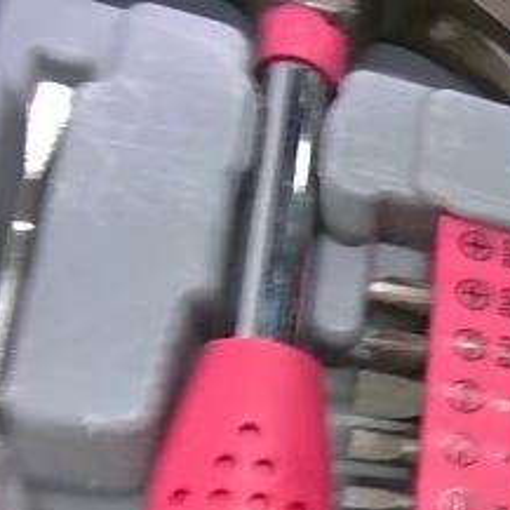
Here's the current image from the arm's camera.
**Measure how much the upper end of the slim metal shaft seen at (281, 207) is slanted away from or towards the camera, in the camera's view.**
Away from the camera by 35 degrees.

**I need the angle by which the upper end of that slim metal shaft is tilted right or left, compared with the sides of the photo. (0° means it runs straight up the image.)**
Right by 7 degrees.

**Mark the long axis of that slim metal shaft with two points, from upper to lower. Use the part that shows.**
(298, 63) and (266, 340)

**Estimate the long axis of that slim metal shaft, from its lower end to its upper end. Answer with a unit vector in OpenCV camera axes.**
(0.15, -0.84, 0.52)

